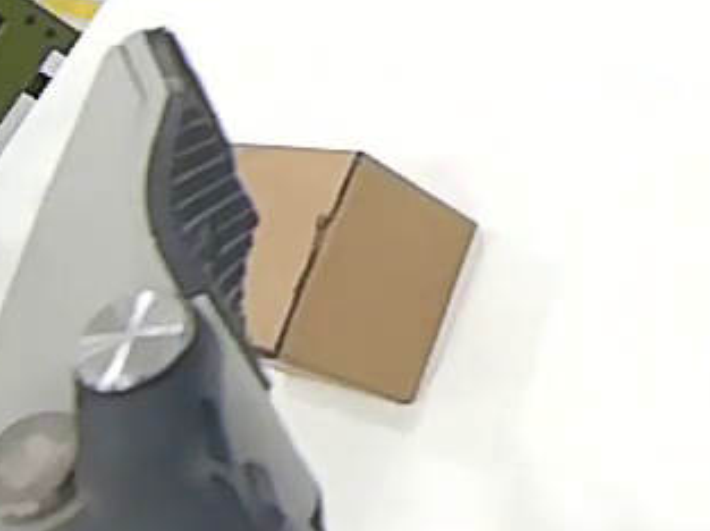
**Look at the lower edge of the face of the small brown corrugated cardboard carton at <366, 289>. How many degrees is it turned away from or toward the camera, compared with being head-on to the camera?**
Away from the camera by 13 degrees.

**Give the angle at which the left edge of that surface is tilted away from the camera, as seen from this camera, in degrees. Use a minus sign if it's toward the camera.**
-37

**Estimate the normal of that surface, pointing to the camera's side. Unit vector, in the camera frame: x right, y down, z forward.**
(0.58, 0.17, -0.80)

